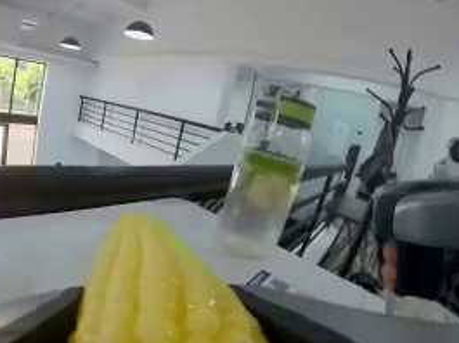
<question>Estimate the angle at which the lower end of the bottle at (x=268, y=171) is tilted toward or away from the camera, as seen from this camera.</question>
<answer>8 degrees away.</answer>
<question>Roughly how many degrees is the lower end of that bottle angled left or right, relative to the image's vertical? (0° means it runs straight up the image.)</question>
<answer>16 degrees left.</answer>
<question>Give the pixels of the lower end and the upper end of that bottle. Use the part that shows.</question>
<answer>(x=240, y=255) and (x=290, y=83)</answer>
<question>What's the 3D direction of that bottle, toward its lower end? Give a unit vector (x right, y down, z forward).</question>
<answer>(-0.26, 0.95, 0.16)</answer>
